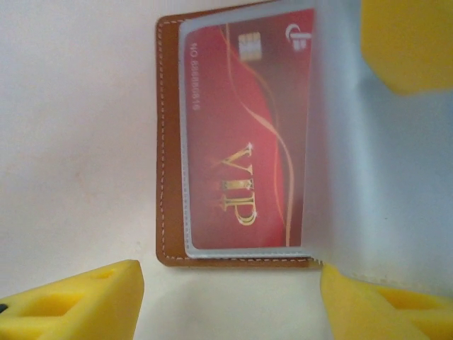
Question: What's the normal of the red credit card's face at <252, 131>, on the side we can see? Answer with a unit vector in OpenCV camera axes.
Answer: [-0.26, -0.08, -0.96]

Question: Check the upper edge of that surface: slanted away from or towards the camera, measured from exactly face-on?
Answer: away

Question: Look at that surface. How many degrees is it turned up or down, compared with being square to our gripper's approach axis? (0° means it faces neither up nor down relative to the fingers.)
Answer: up by 30 deg

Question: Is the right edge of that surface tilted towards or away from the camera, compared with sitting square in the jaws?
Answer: towards

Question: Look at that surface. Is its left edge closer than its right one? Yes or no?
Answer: no

